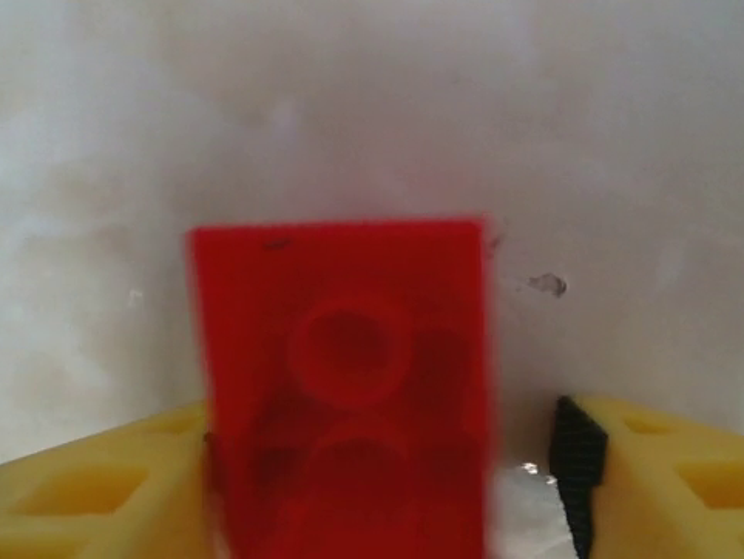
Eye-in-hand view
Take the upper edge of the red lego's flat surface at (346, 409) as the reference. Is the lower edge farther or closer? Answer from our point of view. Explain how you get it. Normal (right, down, forward): [-0.04, 0.20, -0.98]
Result: farther
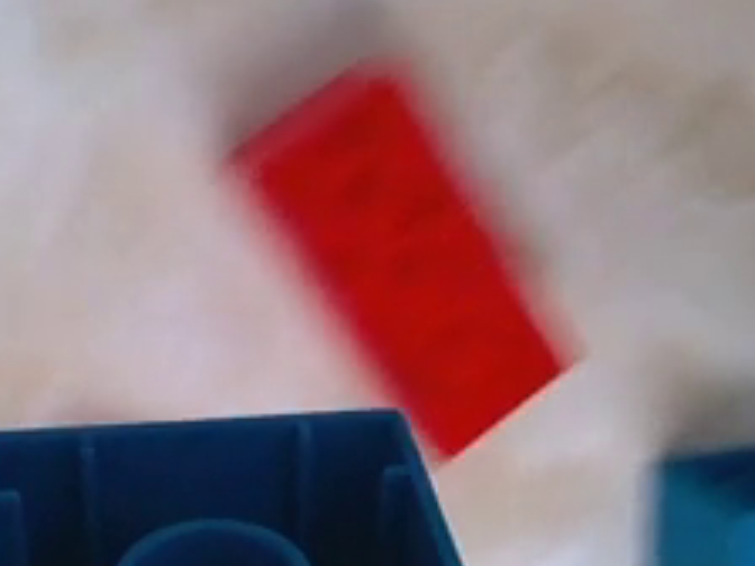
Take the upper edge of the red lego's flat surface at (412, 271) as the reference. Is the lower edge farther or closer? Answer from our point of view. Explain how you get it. Normal (right, down, forward): [0.35, 0.19, -0.92]
Result: farther
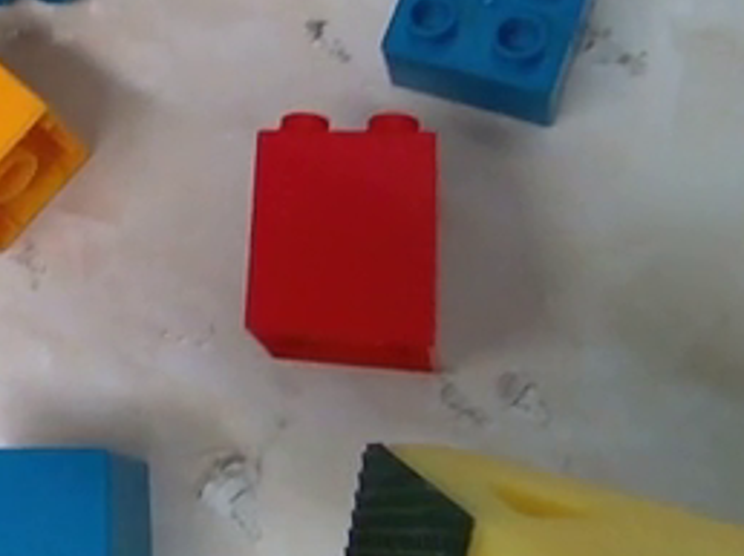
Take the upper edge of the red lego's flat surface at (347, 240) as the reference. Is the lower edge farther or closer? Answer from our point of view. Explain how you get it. Normal (right, down, forward): [-0.07, -0.21, -0.98]
Result: closer
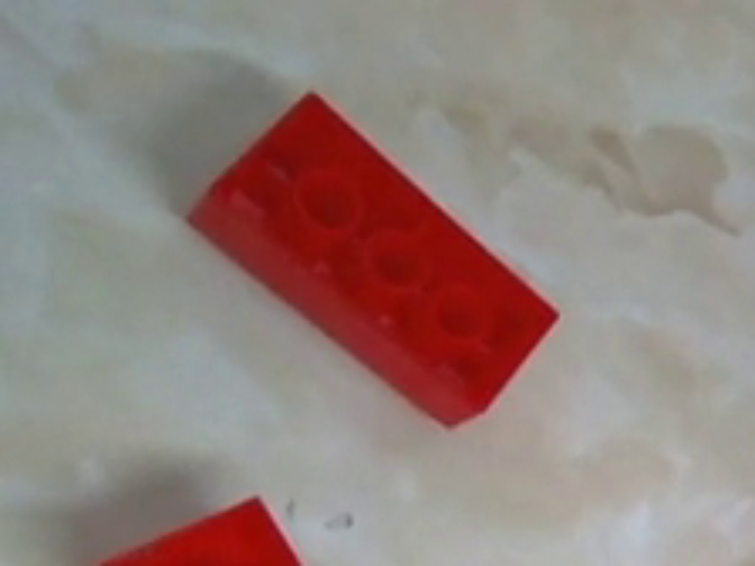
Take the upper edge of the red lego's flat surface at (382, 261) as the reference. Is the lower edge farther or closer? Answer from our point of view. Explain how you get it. Normal (right, down, forward): [0.32, -0.28, -0.90]
Result: closer
